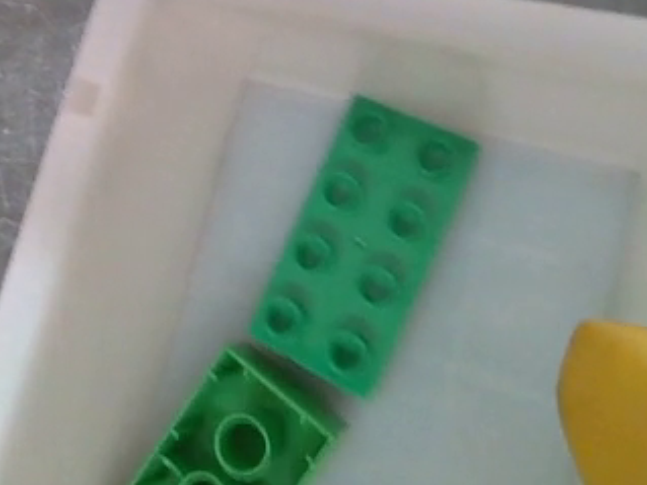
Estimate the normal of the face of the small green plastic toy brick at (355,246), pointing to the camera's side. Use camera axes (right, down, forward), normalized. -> x=-0.10, y=-0.03, z=-0.99
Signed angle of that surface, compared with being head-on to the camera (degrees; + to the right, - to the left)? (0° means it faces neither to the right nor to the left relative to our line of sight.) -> -4
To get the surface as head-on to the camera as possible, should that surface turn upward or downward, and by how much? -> turn it 1° downward
